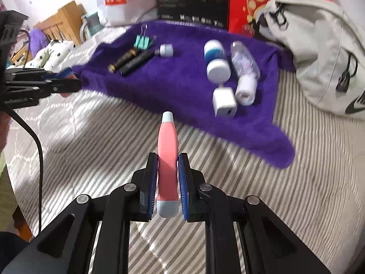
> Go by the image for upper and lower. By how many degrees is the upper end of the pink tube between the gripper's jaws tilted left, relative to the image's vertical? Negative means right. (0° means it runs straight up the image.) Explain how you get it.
Ends: upper (168, 111); lower (168, 217)
Result: 0
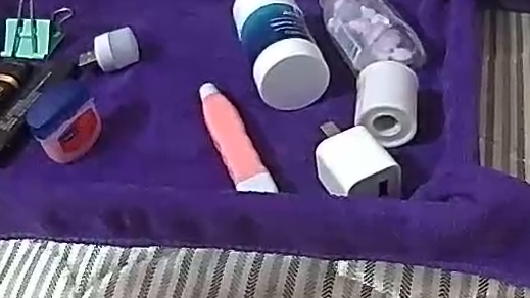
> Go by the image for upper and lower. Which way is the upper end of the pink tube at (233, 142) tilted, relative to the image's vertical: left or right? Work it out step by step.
Ends: upper (203, 83); lower (263, 199)
Result: Left
